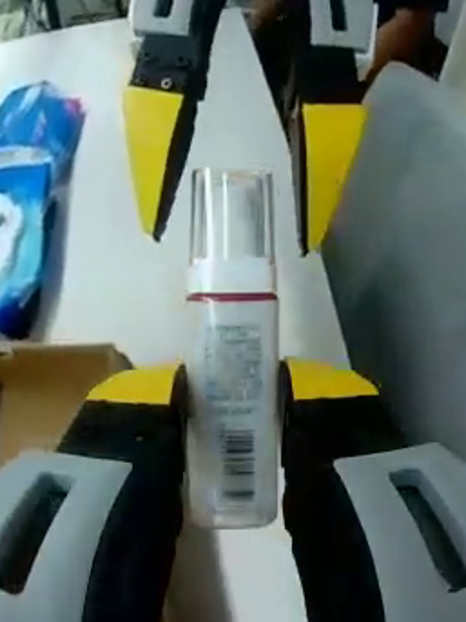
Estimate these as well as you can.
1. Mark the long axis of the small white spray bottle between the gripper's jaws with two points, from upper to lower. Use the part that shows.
(232, 169) and (233, 527)
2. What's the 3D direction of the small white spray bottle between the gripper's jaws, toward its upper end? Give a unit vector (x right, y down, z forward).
[0.00, -0.99, 0.10]
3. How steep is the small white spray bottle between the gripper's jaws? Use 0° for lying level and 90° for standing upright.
19 deg
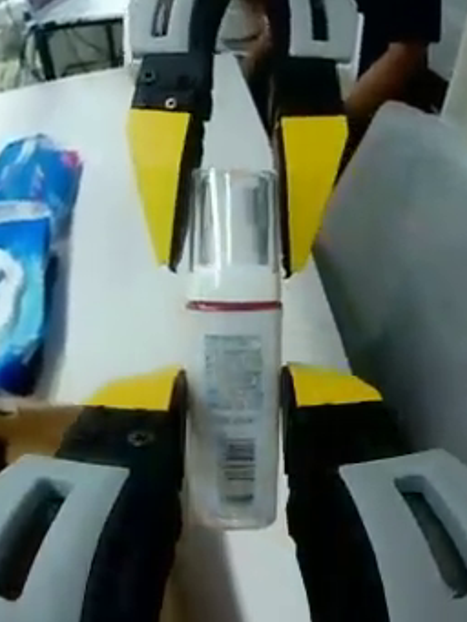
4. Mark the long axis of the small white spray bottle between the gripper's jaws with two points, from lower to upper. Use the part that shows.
(233, 528) and (237, 170)
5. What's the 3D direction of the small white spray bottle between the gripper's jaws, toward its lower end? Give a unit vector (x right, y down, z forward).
[-0.01, 1.00, 0.10]
